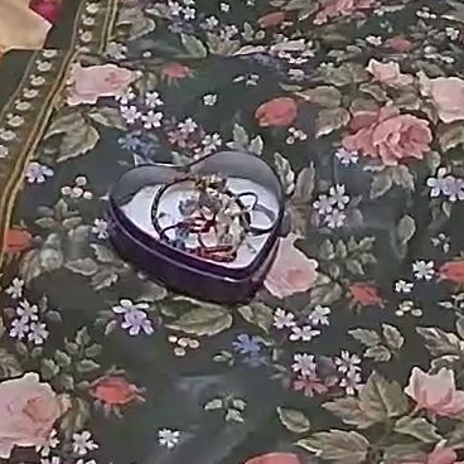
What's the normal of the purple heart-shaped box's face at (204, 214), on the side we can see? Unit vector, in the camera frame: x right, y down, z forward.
[0.09, -0.56, -0.82]
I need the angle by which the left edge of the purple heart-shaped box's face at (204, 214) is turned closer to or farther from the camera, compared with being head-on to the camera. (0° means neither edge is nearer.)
closer to the camera by 5 deg
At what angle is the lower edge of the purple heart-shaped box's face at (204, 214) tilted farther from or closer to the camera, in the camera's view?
closer to the camera by 36 deg
